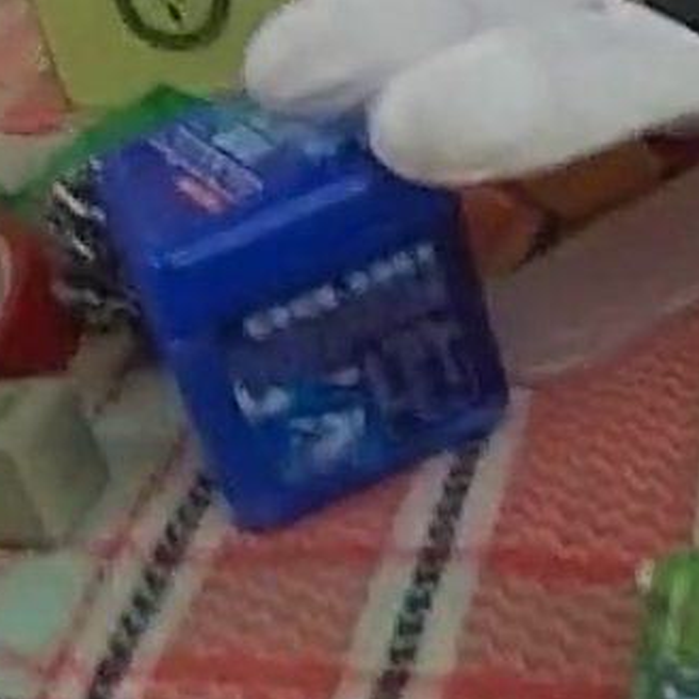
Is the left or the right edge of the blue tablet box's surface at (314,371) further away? right
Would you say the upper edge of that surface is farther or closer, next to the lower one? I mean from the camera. closer
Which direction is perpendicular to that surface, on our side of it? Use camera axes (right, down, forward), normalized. x=0.30, y=0.45, z=-0.84
